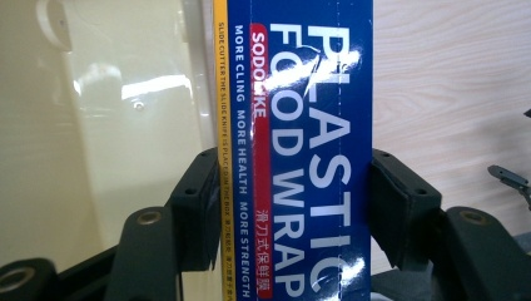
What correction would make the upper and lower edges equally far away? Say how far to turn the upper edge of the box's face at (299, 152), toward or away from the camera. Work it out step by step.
Normal (right, down, forward): x=0.11, y=0.05, z=-0.99
Result: Turn it away from the camera by 4 degrees

